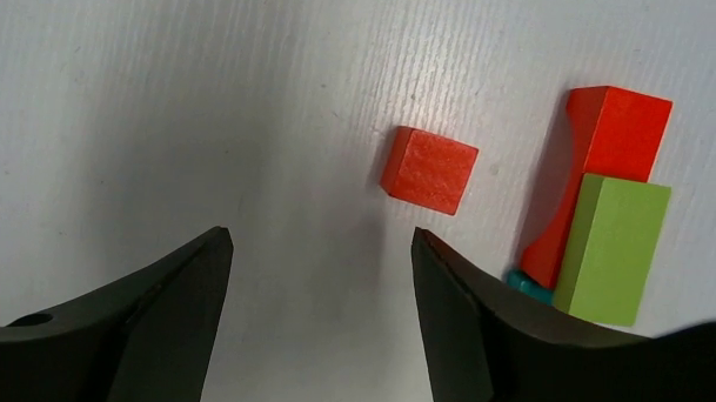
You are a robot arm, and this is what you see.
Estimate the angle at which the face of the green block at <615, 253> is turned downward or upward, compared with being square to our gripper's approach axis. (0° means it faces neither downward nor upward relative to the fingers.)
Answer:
Upward by 43°.
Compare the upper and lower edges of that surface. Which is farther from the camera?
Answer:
The lower edge.
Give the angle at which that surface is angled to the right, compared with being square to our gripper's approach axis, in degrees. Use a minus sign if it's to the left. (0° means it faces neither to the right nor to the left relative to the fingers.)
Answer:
1
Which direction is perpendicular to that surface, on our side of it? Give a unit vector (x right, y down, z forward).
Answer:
(0.04, 0.16, -0.99)
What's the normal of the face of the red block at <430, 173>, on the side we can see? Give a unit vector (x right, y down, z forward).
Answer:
(0.11, 0.18, -0.98)
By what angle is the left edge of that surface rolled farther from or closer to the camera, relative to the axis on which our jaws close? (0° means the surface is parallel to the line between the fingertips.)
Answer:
Closer to the camera by 4°.
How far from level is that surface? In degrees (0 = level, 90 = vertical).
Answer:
2°.
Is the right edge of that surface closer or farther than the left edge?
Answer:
Farther.
